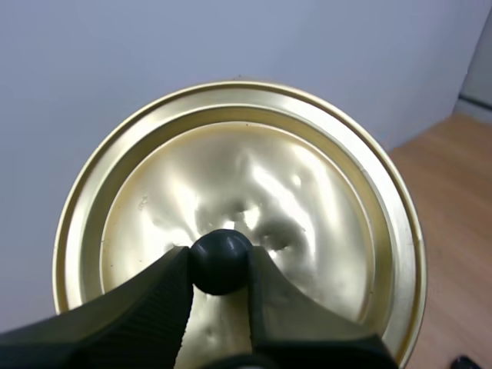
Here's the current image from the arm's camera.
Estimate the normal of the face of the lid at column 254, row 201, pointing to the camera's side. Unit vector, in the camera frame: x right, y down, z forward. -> (-0.11, -0.12, -0.99)
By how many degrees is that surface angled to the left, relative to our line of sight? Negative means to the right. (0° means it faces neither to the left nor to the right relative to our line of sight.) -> 5
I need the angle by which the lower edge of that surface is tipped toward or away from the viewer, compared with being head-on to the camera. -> Toward by 3°.
